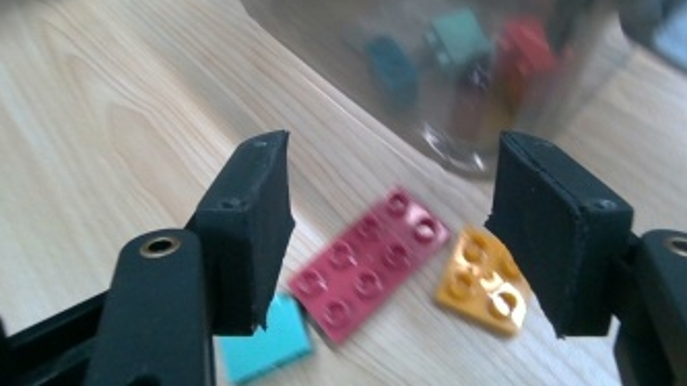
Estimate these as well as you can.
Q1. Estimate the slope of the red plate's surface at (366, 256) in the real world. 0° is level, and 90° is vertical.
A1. 4 degrees

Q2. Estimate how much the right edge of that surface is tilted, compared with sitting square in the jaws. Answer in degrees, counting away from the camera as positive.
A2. -4

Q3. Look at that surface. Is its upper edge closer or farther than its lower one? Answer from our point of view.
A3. Farther

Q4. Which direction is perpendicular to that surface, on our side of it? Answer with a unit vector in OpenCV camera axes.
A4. (-0.09, -0.38, -0.92)

